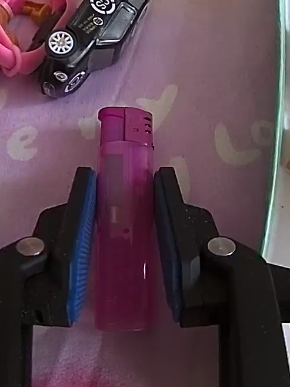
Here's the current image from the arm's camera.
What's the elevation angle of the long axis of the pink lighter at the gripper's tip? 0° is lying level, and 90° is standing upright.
6 deg

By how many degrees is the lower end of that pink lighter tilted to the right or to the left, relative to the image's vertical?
0 deg

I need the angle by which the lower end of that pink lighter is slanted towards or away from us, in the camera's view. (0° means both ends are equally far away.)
Towards us by 5 deg

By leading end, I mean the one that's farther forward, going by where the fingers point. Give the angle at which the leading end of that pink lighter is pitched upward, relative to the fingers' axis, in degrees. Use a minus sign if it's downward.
50

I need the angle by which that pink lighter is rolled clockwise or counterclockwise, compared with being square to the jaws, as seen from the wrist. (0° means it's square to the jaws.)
0 deg

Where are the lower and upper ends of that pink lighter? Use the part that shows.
(125, 330) and (124, 107)

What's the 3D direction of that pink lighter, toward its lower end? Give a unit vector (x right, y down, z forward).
[0.02, 0.99, -0.14]

